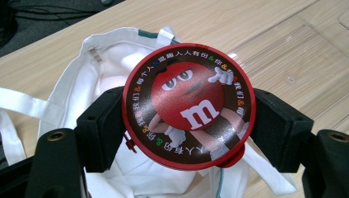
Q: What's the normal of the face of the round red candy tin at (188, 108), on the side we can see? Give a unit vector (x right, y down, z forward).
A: (0.00, -0.32, -0.95)
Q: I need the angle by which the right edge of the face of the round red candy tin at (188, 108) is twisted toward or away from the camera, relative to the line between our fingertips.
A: 0°
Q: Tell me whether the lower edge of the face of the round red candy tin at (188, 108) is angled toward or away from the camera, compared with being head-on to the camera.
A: toward
